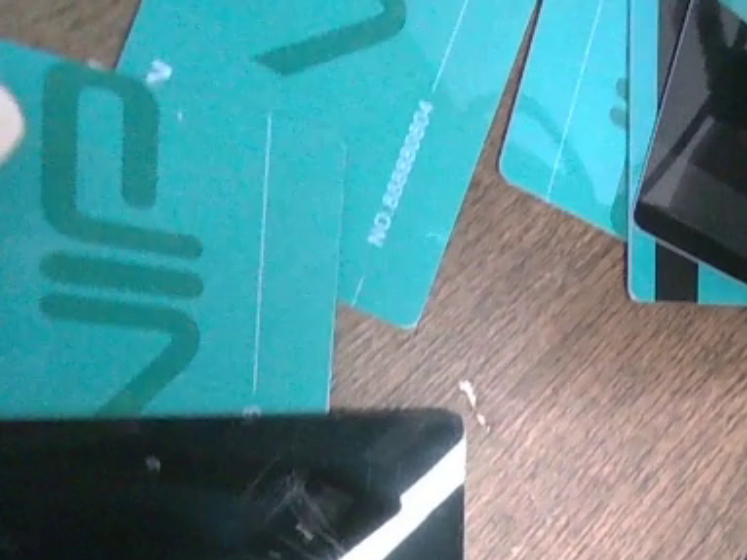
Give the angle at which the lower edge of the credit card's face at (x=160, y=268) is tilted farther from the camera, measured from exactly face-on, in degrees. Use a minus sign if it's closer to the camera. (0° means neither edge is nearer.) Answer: -4
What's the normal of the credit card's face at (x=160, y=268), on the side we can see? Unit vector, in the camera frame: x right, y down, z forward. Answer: x=0.30, y=-0.07, z=-0.95
